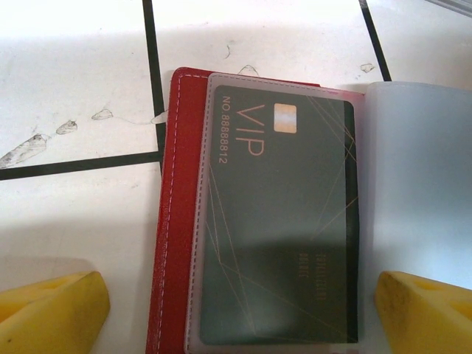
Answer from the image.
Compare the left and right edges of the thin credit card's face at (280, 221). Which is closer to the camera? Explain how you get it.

Normal (right, down, forward): (0.13, -0.25, -0.96)
Result: left

